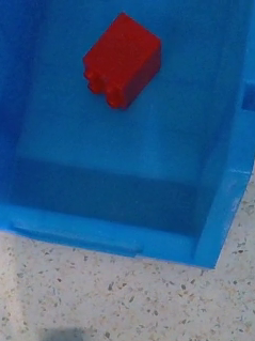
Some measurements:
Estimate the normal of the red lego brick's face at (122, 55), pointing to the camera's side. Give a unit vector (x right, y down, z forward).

(-0.04, -0.24, -0.97)

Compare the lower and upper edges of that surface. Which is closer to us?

The lower edge

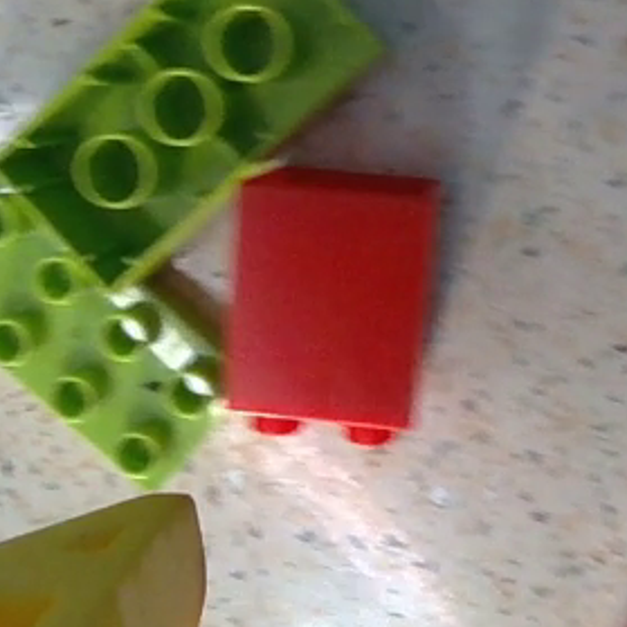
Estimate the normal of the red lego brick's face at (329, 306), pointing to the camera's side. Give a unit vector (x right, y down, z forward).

(-0.18, 0.21, -0.96)

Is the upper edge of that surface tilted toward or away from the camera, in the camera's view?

Toward the camera

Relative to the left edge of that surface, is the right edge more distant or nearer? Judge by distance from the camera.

Nearer

